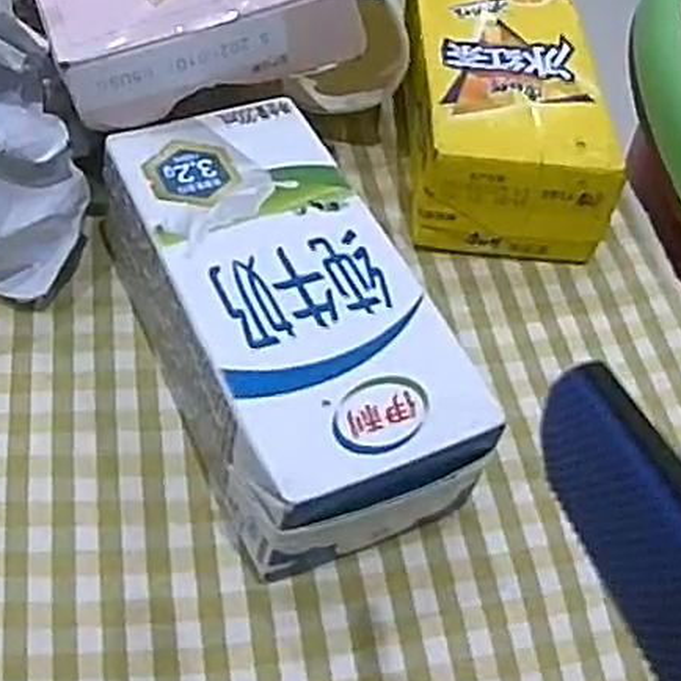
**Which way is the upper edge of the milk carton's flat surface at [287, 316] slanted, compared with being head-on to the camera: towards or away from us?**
Away.

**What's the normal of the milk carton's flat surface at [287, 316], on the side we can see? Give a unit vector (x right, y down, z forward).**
[0.14, -0.60, -0.79]

